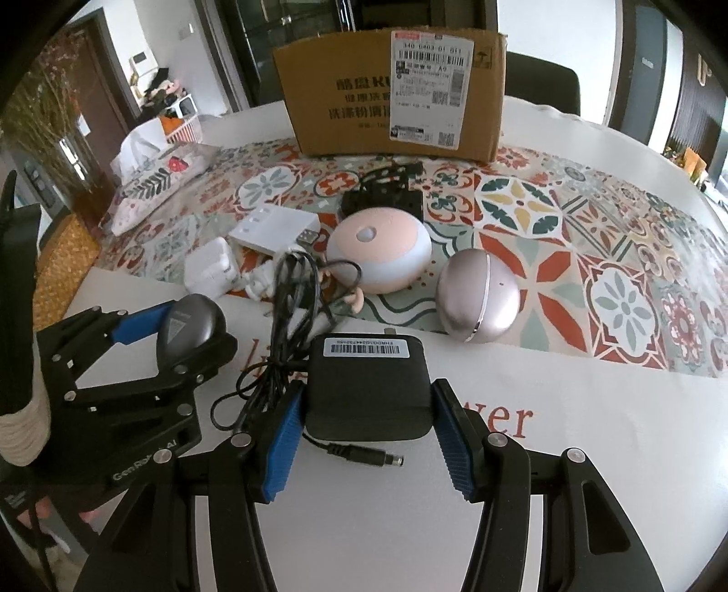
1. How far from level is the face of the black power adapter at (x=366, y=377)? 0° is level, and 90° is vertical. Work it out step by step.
Normal (right, down, forward): [0.05, -0.75, -0.66]
Up: [-0.15, -0.56, -0.81]
Result: 18 deg
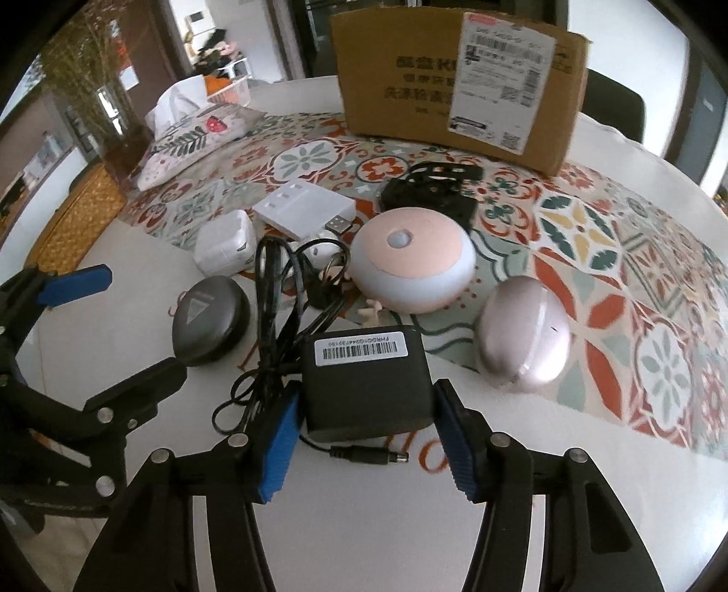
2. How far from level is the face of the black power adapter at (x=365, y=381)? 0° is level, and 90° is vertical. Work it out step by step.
Normal (right, down, forward): [0.00, -0.56, -0.83]
Up: [-0.14, -0.54, -0.83]
Result: 8 deg
